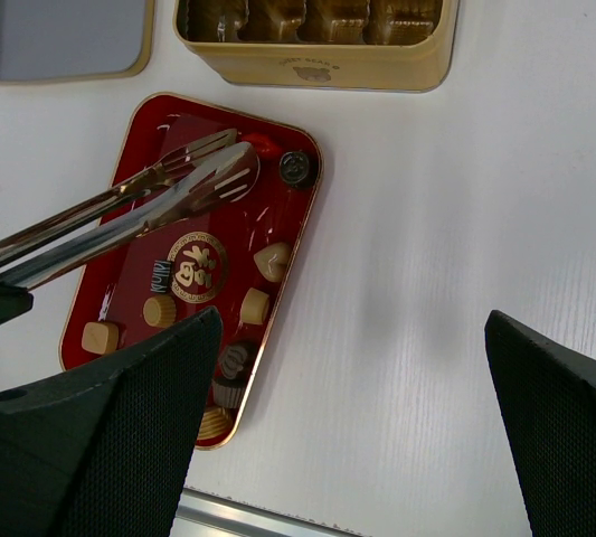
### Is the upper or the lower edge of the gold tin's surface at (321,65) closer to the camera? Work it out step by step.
Normal (right, down, forward): [-0.16, 0.99, 0.00]
Result: Upper

